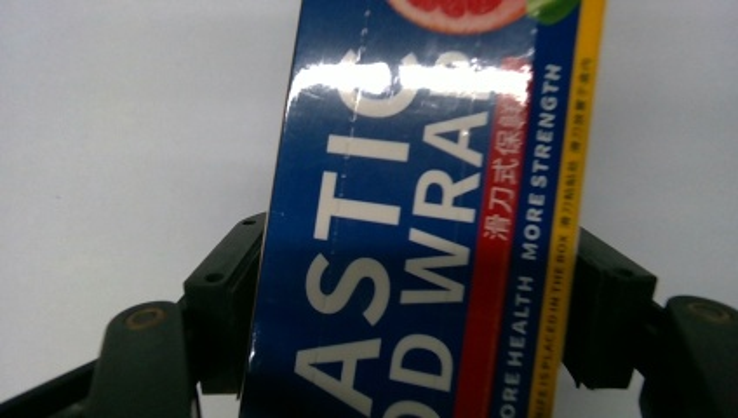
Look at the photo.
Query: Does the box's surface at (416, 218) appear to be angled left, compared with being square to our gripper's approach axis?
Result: Yep
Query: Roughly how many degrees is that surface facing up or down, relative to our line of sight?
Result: Up by 1 degree
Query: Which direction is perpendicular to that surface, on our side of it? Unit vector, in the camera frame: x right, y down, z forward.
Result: [-0.13, -0.04, -0.99]
